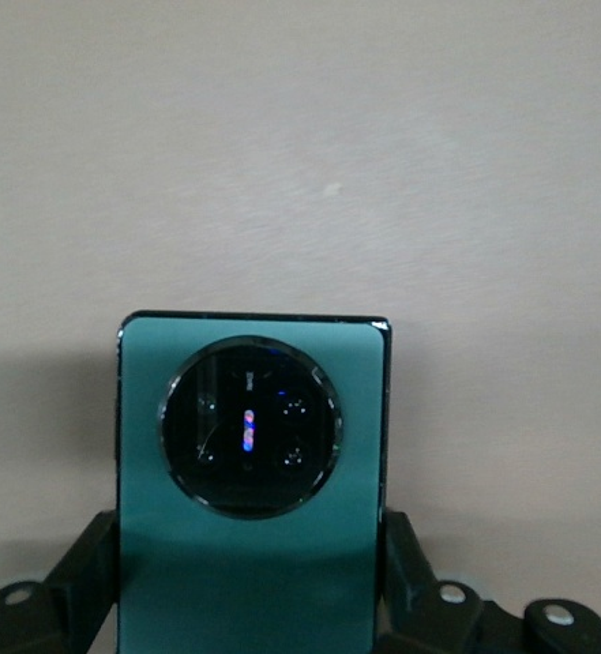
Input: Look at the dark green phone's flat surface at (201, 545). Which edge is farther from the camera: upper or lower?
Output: Lower.
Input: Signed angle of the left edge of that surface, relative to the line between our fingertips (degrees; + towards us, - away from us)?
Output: 1
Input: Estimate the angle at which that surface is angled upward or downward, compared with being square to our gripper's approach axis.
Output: 0°.
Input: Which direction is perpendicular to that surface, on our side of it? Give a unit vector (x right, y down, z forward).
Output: (0.04, 0.07, -1.00)
